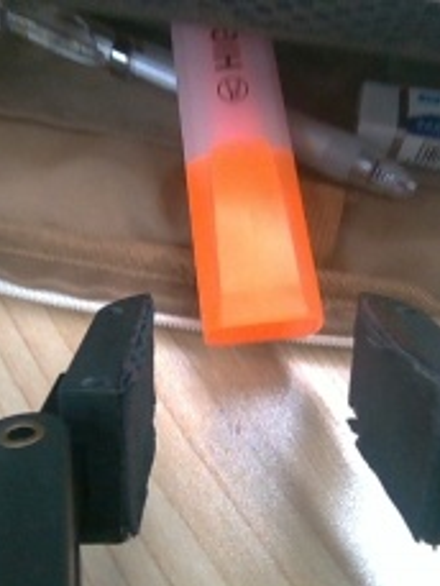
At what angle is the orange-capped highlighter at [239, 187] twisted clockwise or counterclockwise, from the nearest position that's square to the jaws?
7 degrees counterclockwise
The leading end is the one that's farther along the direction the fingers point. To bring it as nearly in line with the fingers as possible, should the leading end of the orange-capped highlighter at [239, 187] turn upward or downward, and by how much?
Turn it 50 degrees downward
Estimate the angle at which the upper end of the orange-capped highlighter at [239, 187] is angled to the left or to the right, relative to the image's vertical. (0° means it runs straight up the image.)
8 degrees to the left
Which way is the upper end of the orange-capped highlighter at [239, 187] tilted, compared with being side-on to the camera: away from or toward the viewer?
Away from the viewer
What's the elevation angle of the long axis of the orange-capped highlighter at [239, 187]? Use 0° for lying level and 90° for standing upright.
2 degrees
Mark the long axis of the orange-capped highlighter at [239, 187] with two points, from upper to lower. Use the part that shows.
[216, 15] and [261, 342]
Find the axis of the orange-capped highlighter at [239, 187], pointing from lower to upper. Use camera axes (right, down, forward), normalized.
(-0.10, -0.91, 0.40)
